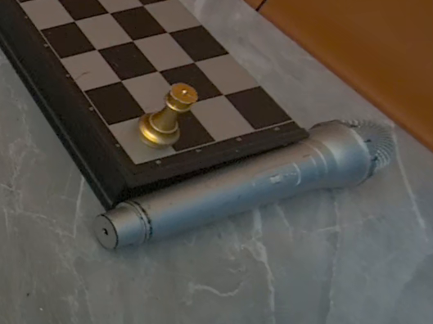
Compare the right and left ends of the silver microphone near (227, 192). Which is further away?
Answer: The right end
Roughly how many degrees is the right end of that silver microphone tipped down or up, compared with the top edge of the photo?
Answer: 19° up
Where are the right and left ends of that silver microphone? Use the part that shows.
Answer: (395, 135) and (96, 236)
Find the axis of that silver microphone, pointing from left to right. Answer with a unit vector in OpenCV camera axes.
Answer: x=0.72, y=-0.28, z=0.64
